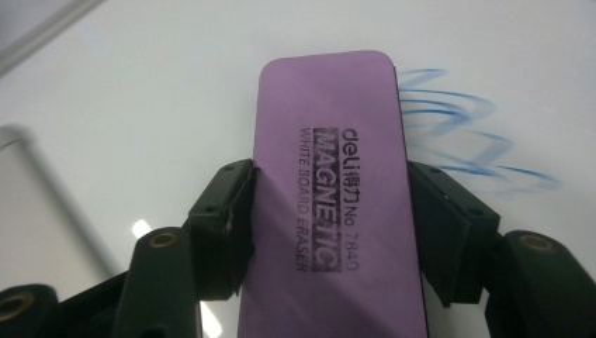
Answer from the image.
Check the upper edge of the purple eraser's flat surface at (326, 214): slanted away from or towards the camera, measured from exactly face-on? away
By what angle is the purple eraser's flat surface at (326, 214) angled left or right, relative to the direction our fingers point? 11° left
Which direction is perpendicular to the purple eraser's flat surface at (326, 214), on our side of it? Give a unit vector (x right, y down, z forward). [-0.14, -0.32, -0.94]
